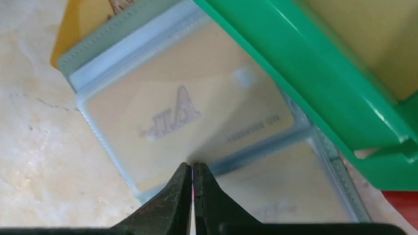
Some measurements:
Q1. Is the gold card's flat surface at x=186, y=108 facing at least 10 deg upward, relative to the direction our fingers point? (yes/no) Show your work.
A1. Normal (right, down, forward): [-0.22, 0.26, -0.94]
Fingers: [-0.02, -0.75, 0.66]
Result: Yes

